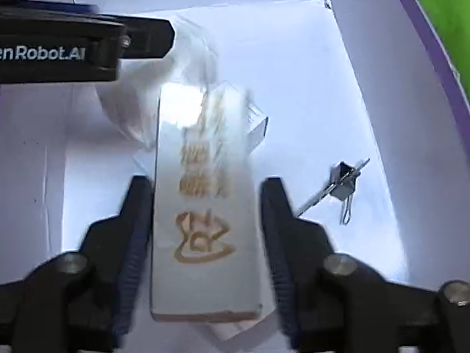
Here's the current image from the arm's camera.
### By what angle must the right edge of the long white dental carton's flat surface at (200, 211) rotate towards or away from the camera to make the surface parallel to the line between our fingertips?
turn it 2 deg away from the camera

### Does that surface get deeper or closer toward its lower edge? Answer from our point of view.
closer

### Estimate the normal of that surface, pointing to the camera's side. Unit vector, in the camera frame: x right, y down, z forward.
(0.03, -0.38, -0.92)

